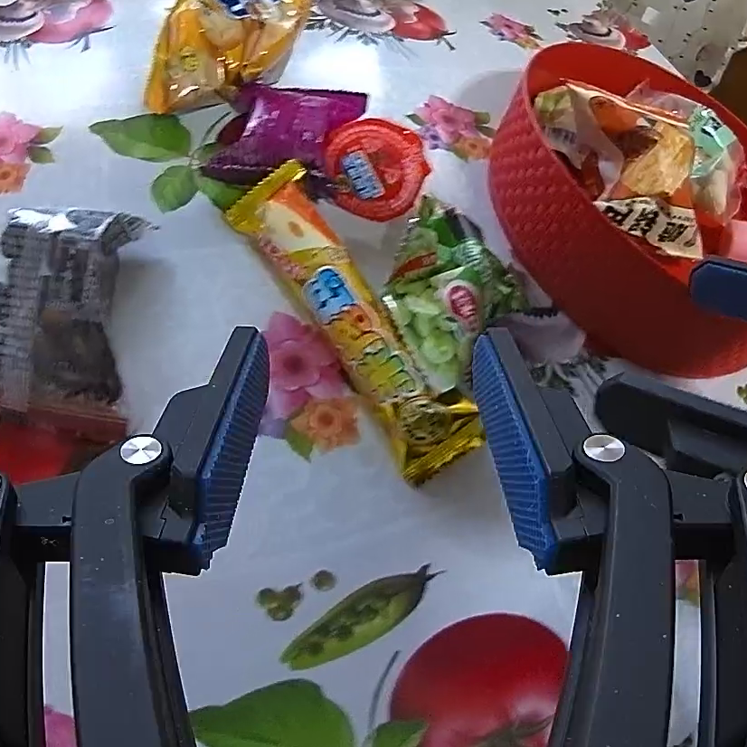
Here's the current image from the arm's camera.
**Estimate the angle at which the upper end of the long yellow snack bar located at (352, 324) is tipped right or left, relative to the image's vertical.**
left by 33°

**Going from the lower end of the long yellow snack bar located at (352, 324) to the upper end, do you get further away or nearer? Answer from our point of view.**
further away

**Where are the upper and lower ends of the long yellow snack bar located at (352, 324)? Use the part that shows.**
(260, 180) and (447, 466)

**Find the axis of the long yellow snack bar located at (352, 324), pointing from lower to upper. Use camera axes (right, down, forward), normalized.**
(-0.53, -0.82, 0.21)

